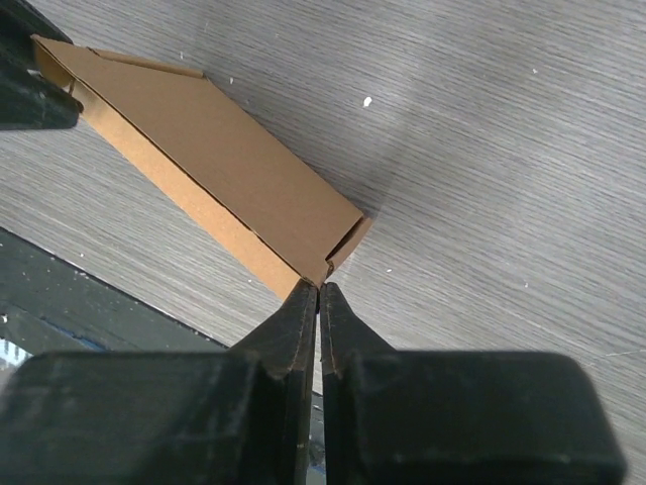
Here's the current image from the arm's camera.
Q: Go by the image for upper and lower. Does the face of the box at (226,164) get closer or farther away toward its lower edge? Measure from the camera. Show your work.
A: Normal (right, down, forward): (0.59, -0.69, -0.42)
Result: closer
